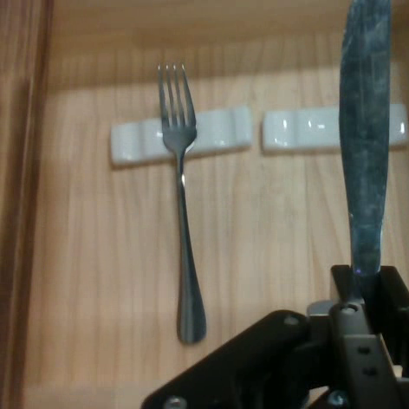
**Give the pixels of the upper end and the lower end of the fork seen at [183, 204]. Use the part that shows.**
[173, 65] and [191, 343]

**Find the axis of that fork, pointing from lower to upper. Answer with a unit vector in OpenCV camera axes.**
x=-0.07, y=-0.97, z=0.21

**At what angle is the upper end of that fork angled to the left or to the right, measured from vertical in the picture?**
4 degrees left

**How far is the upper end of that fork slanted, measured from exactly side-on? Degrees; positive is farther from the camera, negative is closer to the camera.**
13

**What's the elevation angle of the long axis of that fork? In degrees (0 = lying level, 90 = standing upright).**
4 degrees

